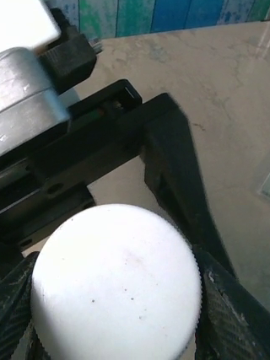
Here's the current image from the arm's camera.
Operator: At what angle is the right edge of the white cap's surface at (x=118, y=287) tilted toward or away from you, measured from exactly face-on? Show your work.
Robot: Normal (right, down, forward): x=0.05, y=-0.40, z=-0.92
Result: 0 degrees
